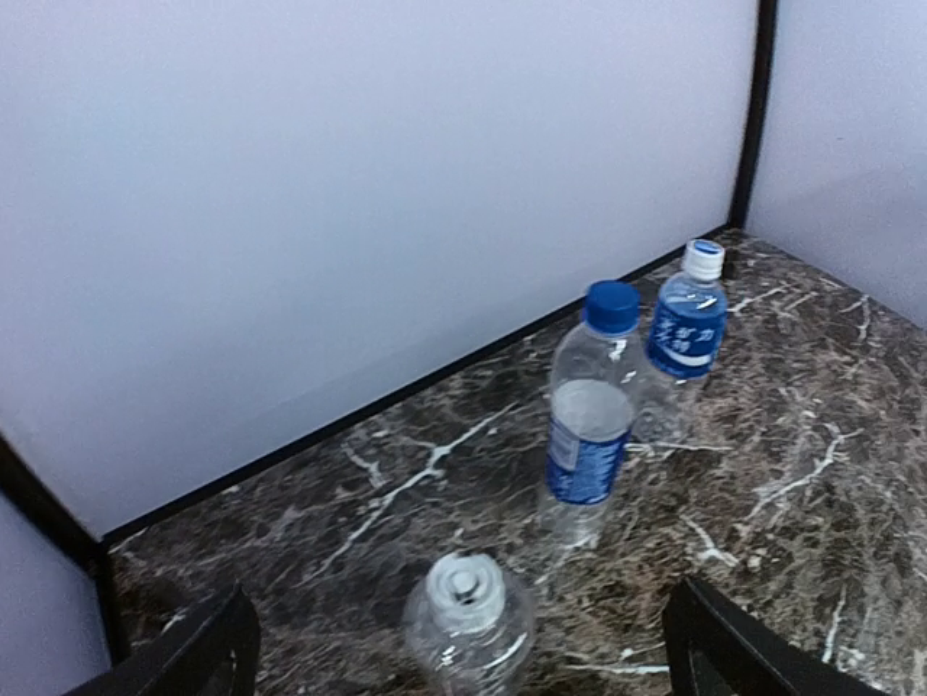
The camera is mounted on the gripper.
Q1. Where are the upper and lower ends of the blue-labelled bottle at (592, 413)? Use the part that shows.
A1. (613, 281) and (564, 544)

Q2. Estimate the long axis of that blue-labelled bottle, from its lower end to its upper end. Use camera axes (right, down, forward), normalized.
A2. (-0.02, -0.83, -0.56)

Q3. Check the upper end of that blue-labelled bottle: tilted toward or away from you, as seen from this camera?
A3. toward

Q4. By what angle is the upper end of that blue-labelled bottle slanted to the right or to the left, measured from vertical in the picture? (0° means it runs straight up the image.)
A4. 10° right

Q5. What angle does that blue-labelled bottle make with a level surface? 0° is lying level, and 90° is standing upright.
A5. 85°

